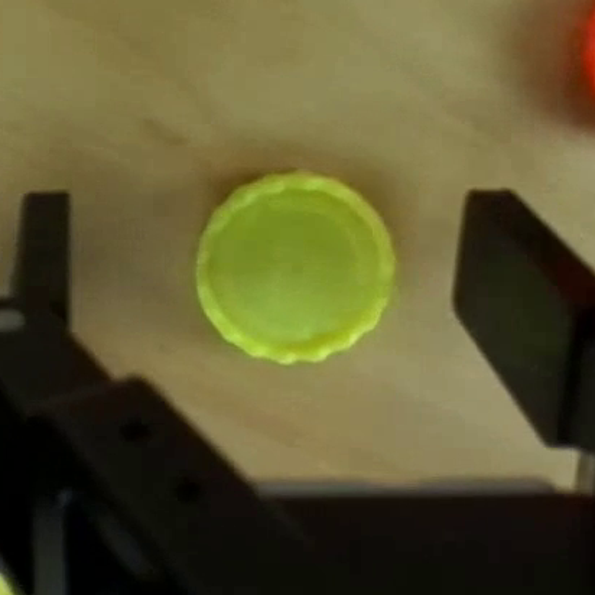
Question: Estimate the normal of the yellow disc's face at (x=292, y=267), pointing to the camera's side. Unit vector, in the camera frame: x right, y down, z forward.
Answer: x=0.13, y=0.40, z=-0.91

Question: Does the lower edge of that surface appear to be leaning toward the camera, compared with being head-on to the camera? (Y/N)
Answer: N

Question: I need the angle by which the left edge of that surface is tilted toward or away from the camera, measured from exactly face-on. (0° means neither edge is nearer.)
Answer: toward the camera by 8°

